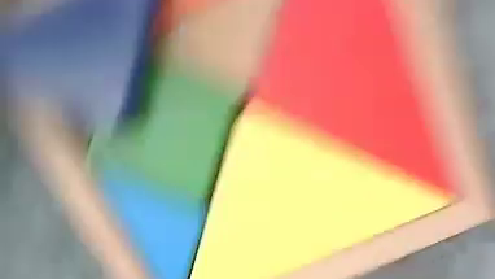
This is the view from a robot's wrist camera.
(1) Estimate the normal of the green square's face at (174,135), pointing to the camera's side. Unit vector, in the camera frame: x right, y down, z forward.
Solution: (-0.28, 0.18, -0.94)
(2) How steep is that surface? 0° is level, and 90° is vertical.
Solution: 9 degrees
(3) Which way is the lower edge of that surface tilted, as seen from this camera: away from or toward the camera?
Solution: Away from the camera
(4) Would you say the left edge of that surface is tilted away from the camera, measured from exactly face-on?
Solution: Yes
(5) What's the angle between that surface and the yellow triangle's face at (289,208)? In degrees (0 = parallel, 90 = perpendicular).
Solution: 4 degrees
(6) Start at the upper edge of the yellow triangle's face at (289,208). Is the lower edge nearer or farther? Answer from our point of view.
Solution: Farther
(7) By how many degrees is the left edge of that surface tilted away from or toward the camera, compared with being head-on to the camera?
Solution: Away from the camera by 9 degrees
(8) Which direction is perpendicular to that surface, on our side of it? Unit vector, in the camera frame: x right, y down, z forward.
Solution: (-0.22, 0.17, -0.96)
